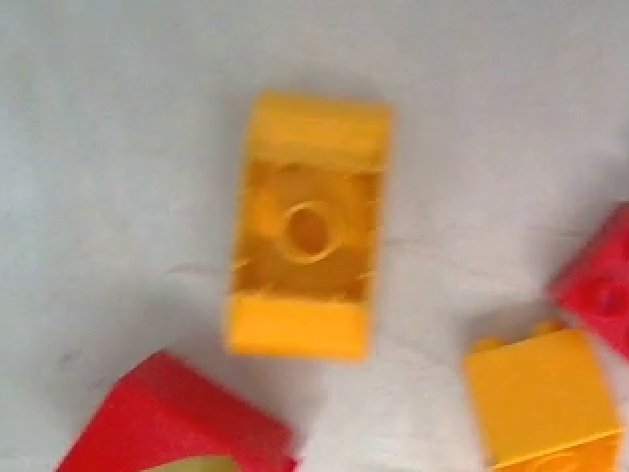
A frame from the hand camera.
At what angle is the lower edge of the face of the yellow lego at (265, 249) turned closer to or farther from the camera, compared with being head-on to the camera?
6° farther
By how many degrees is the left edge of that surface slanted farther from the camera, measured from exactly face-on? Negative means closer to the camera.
6
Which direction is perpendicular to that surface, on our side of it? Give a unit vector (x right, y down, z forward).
x=-0.04, y=0.08, z=-1.00
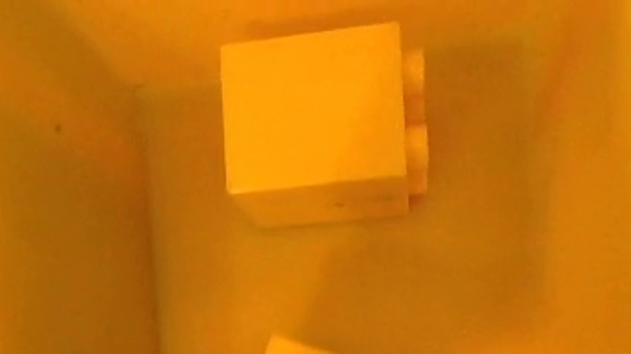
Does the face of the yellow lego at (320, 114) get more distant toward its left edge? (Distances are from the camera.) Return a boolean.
true
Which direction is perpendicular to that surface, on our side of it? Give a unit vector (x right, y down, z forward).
x=-0.14, y=-0.26, z=-0.96
